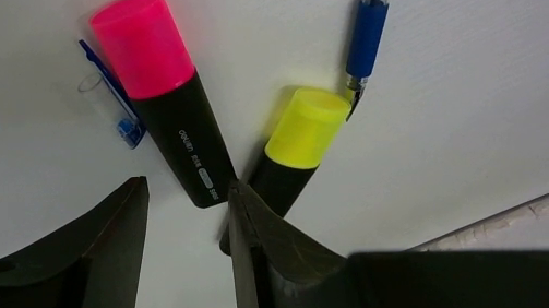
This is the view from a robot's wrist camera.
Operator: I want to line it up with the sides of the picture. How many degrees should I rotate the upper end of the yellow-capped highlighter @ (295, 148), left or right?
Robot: Turn it 29° left.
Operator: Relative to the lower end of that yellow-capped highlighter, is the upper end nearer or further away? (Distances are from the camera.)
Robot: Nearer.
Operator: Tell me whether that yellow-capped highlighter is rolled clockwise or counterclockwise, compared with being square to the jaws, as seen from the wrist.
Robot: Clockwise.
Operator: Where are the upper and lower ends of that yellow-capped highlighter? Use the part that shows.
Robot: (327, 89) and (264, 206)
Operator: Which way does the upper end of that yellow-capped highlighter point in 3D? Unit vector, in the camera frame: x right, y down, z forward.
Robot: [0.38, -0.74, -0.56]
